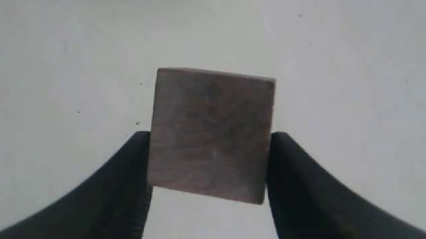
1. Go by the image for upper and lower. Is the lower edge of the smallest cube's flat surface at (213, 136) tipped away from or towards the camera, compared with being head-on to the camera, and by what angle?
11° away.
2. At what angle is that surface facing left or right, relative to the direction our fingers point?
6° left.
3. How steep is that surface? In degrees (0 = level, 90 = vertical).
8°.
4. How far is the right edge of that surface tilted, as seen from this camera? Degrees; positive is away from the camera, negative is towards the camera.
-4
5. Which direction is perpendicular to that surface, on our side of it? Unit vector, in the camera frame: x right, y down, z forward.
(-0.07, 0.15, -0.99)
